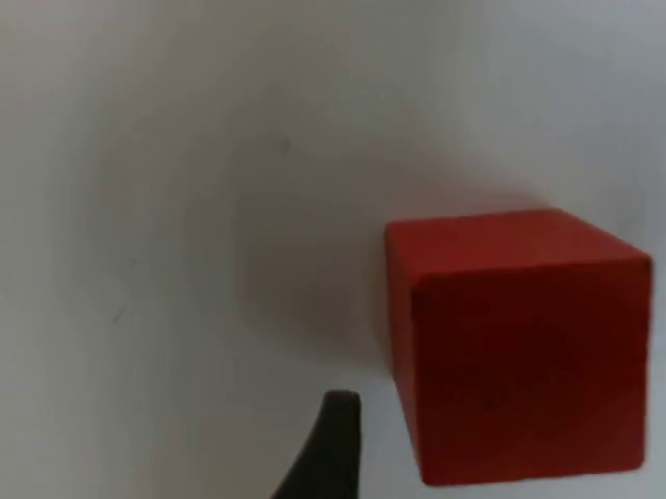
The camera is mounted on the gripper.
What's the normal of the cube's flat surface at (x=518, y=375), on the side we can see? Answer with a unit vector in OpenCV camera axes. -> x=-0.01, y=0.19, z=-0.98
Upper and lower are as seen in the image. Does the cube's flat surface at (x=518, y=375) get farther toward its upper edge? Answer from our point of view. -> No.
